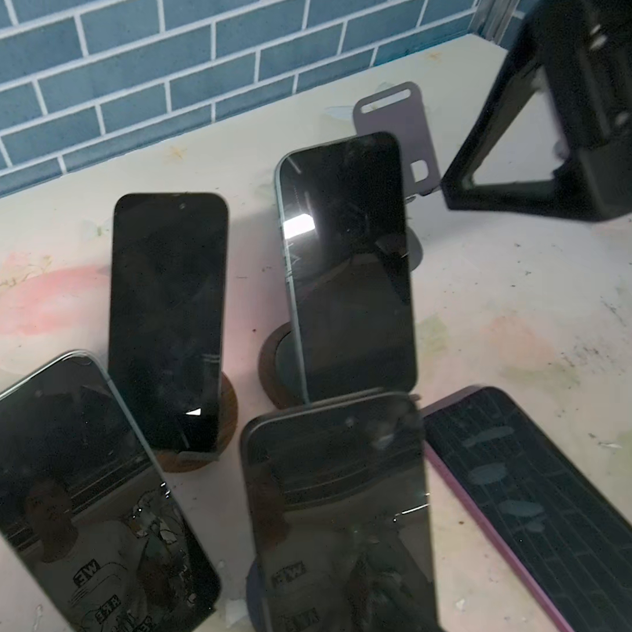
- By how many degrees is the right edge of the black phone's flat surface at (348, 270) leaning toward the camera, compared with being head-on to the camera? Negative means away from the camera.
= -24
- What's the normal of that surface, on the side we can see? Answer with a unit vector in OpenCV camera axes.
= x=0.34, y=0.08, z=-0.94
